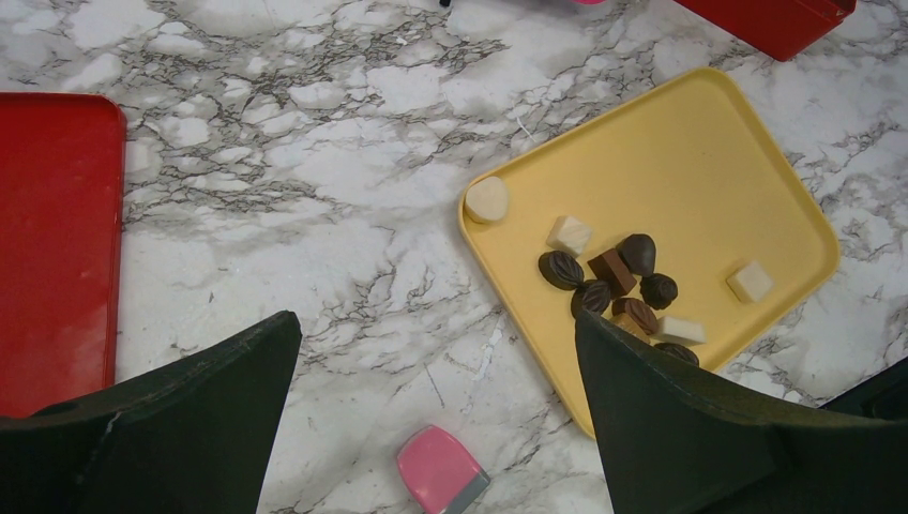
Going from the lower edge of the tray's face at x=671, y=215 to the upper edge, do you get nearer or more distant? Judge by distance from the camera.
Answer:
more distant
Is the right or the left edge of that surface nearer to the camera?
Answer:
left
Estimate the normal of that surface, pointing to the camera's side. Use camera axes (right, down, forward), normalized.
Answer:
x=0.22, y=-0.22, z=-0.95
